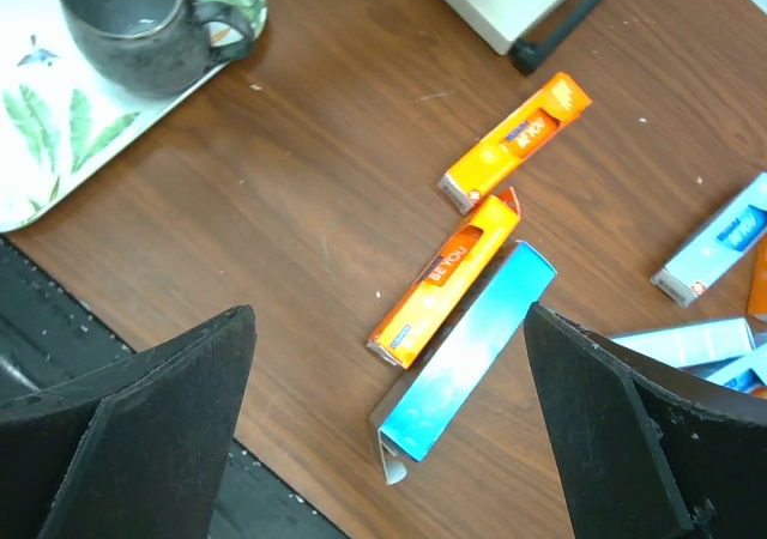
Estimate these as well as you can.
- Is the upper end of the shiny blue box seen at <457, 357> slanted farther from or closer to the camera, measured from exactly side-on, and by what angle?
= 9 degrees farther from the camera.
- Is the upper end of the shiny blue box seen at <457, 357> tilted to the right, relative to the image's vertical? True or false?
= True.
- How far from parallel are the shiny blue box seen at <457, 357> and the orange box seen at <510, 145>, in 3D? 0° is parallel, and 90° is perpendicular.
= 9 degrees.
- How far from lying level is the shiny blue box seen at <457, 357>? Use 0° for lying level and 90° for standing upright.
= 0 degrees.
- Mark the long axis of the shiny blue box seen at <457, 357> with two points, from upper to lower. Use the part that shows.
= <534, 248> and <376, 471>
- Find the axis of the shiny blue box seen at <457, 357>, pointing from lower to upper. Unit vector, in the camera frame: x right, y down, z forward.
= (0.61, -0.77, 0.20)
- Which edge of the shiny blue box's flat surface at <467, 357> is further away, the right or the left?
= The right edge.
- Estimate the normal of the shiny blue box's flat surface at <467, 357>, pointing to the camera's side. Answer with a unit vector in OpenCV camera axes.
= (0.17, -0.13, -0.98)
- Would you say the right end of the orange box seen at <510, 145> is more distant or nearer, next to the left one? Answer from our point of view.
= More distant.
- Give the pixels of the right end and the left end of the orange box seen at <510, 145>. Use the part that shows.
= <576, 84> and <450, 199>
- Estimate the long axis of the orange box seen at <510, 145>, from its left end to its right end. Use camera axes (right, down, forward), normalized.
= (0.71, -0.65, 0.27)
